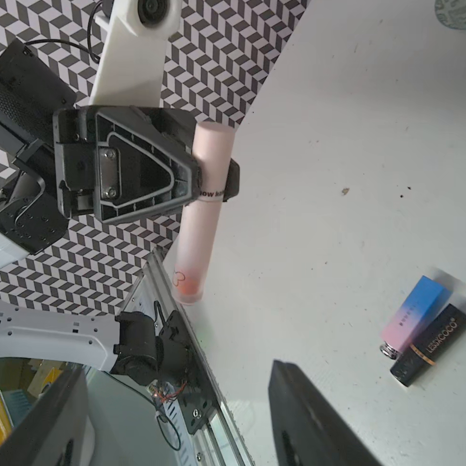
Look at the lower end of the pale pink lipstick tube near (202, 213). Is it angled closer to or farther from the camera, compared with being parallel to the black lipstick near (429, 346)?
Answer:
Farther
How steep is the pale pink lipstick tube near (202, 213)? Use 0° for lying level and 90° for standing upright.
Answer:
24 deg
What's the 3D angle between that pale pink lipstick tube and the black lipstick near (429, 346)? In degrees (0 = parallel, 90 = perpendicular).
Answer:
25 deg
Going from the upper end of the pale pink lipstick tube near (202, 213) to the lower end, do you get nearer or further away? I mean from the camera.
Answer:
Further away
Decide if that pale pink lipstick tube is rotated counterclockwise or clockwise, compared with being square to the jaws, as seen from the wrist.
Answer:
CW
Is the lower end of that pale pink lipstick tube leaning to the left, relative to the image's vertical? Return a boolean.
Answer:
True
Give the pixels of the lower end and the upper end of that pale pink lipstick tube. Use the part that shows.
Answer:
(182, 303) and (223, 124)
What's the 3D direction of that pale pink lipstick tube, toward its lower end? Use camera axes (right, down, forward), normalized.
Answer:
(-0.26, 0.85, 0.45)
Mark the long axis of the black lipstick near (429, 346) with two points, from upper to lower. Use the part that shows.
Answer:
(462, 311) and (397, 379)
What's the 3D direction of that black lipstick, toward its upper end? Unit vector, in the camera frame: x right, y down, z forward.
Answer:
(0.58, -0.79, -0.18)
